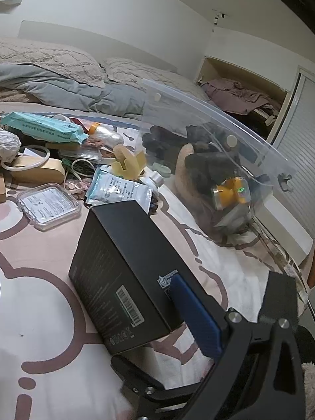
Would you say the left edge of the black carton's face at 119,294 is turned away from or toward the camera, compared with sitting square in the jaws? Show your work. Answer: Normal (right, down, forward): x=-0.63, y=0.12, z=-0.76
Line between the fingertips: x=0.93, y=0.01, z=0.37
Result: away
